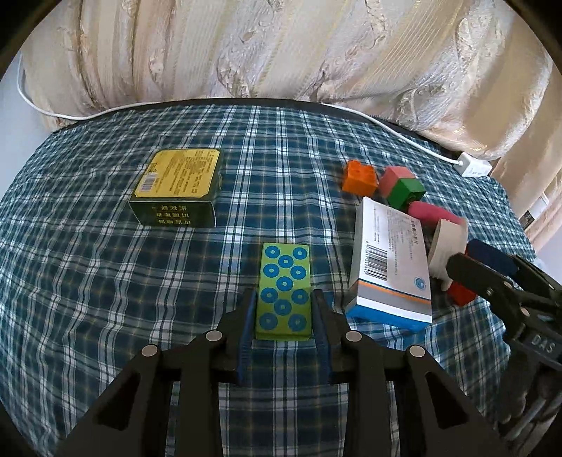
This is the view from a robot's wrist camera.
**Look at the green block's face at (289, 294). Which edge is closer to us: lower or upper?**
Lower.

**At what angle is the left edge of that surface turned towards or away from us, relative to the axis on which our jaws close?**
0 deg.

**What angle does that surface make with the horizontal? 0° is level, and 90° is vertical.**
9 deg.

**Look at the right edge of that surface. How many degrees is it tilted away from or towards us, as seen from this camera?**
3 deg away.

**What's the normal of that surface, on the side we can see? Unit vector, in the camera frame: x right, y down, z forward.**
x=0.01, y=-0.67, z=-0.74

